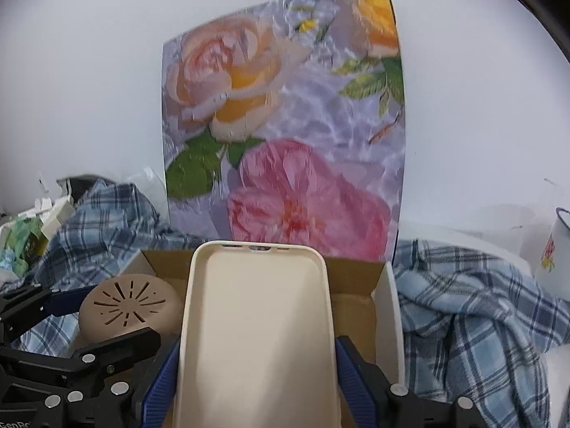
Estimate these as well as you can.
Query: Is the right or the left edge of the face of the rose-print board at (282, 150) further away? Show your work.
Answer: Normal (right, down, forward): [-0.41, 0.20, -0.89]
Result: Left.
